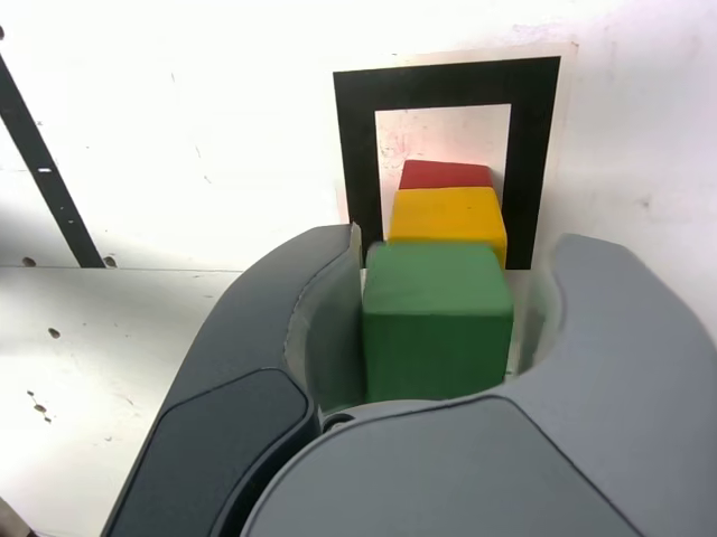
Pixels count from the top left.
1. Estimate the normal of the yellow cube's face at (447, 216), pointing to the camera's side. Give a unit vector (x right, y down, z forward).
(-0.06, -0.81, -0.58)
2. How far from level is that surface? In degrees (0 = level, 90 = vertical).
88 degrees
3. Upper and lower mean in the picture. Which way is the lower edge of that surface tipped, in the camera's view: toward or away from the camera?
toward
